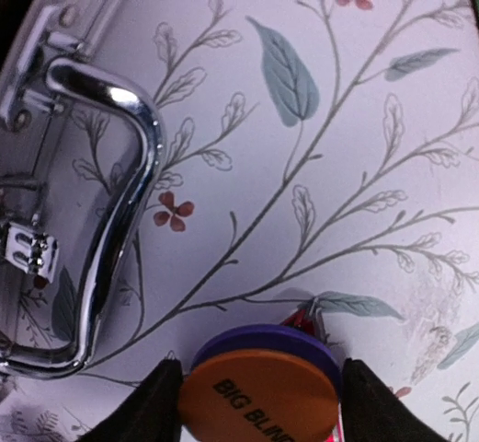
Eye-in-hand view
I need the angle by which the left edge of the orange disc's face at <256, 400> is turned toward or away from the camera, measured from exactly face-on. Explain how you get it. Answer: Normal (right, down, forward): x=-0.13, y=0.19, z=-0.97
Result: Away from the camera by 6 degrees
